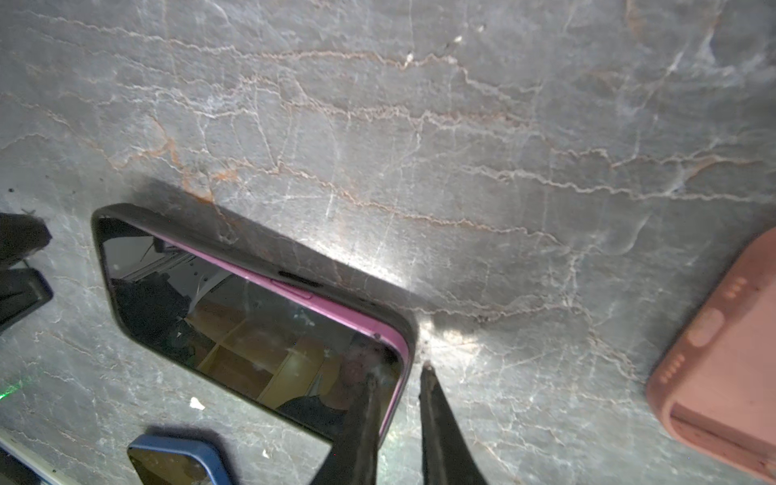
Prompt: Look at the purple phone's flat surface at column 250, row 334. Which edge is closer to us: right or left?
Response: Right.

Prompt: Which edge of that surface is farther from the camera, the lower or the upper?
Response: Lower.

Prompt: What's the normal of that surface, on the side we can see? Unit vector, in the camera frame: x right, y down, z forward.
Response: x=-0.25, y=0.29, z=-0.92

